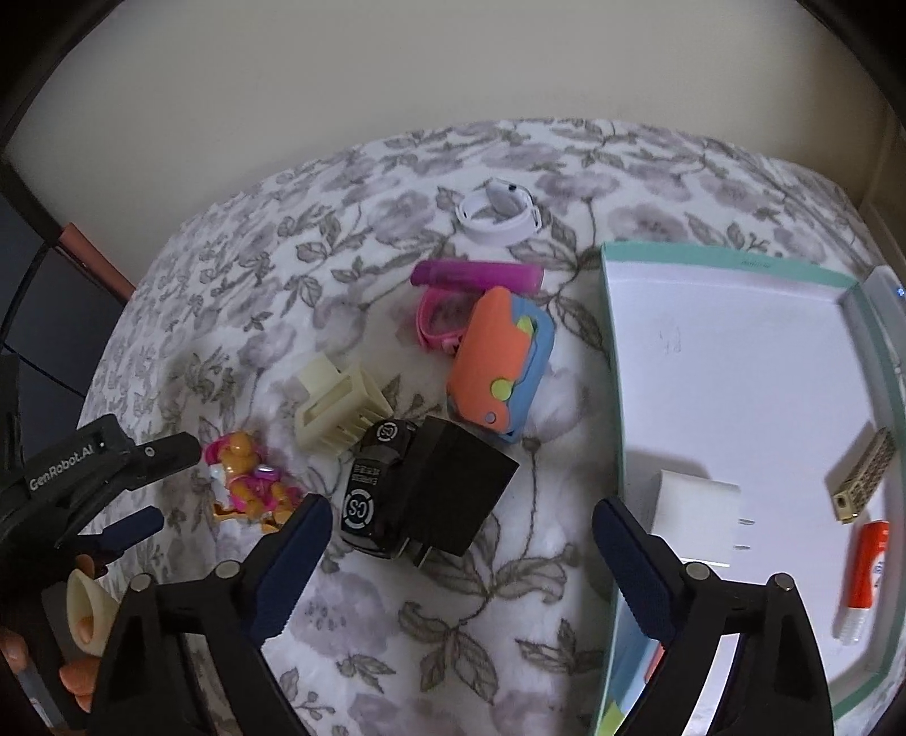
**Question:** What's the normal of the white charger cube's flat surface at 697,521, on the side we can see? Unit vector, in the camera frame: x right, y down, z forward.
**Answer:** x=-0.27, y=-0.47, z=-0.84

